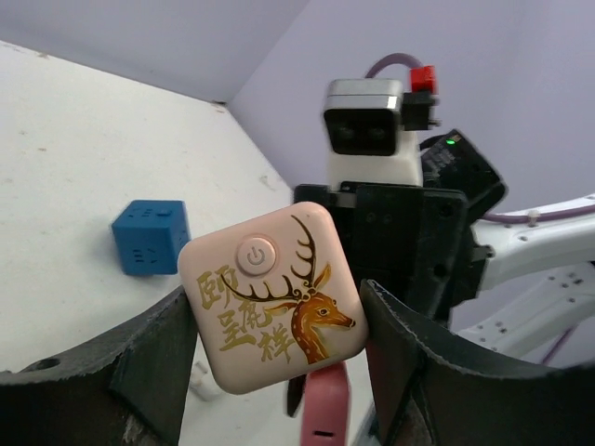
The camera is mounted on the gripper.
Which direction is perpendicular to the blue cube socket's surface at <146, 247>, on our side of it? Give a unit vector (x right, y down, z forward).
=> (0.00, 0.49, -0.87)
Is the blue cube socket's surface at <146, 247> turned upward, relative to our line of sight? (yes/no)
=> No
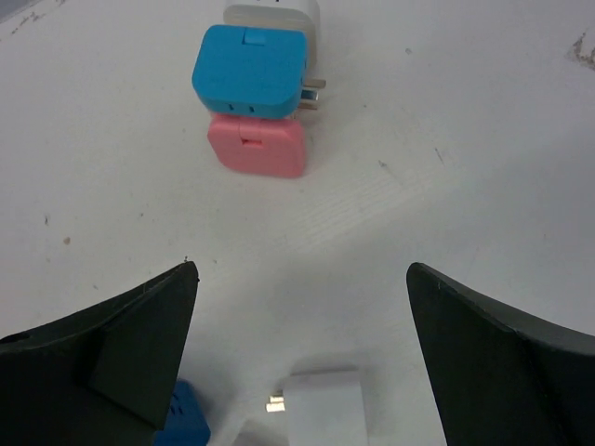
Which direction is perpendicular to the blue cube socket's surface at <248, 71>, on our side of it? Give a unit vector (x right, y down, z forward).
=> (-0.05, -0.10, -0.99)
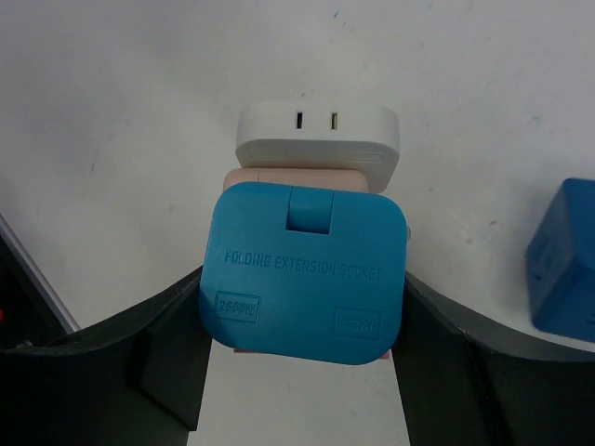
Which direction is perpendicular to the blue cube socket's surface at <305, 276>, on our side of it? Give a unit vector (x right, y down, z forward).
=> (-0.05, -0.24, -0.97)
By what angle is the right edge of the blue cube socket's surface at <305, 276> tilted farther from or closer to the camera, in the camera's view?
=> Closer to the camera by 2°
